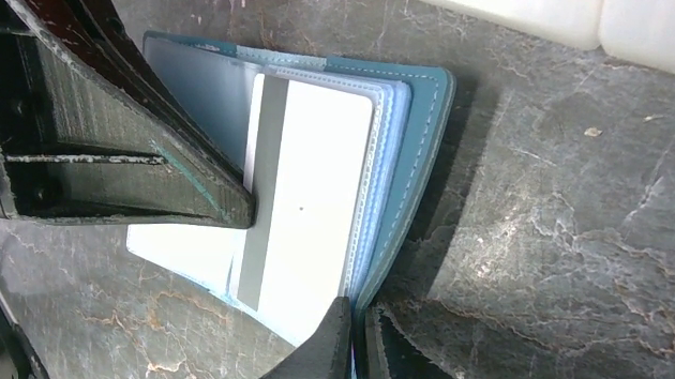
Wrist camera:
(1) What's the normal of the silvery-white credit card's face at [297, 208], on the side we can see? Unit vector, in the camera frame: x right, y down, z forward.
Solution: x=-0.69, y=0.00, z=-0.73
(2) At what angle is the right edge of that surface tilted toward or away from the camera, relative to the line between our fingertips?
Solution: 40 degrees toward the camera.
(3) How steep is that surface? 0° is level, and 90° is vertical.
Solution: 3 degrees.
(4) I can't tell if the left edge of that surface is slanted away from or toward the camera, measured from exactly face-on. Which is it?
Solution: Away from the camera.
